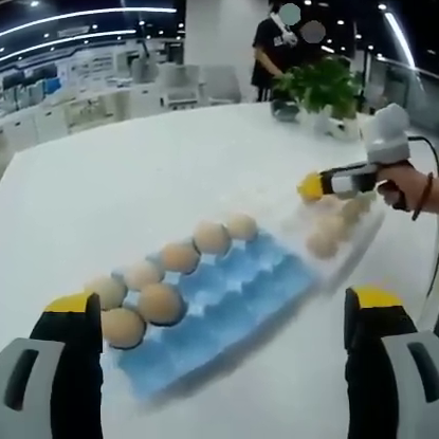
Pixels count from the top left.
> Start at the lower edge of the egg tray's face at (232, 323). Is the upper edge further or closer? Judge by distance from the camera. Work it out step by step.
Normal (right, down, forward): [0.02, -0.76, -0.65]
Result: Further
